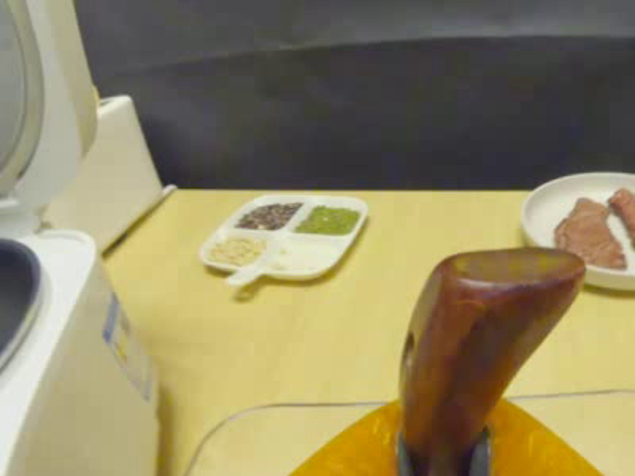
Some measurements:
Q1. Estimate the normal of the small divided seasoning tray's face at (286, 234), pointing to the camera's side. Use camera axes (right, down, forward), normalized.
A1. (-0.15, -0.84, -0.52)

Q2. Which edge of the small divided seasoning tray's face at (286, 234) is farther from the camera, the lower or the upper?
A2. Upper

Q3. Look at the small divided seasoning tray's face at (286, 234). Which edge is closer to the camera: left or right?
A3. Right

